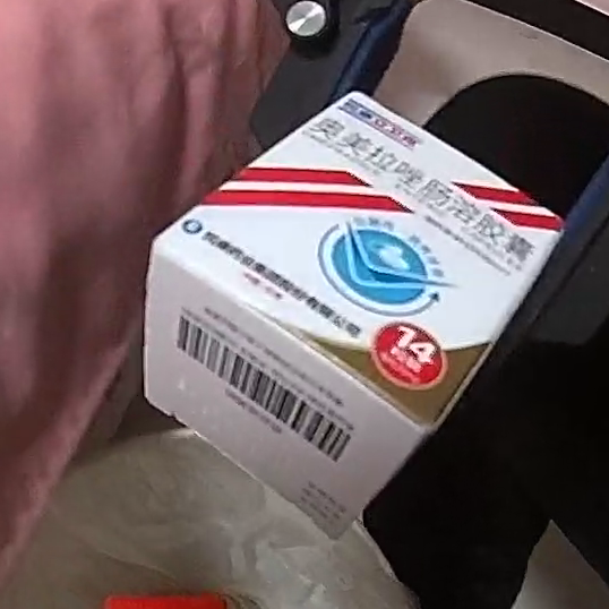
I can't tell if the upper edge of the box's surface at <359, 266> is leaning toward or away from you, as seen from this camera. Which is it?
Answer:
Away.
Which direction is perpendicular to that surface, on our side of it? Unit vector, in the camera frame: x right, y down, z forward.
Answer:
x=0.20, y=-0.61, z=-0.77
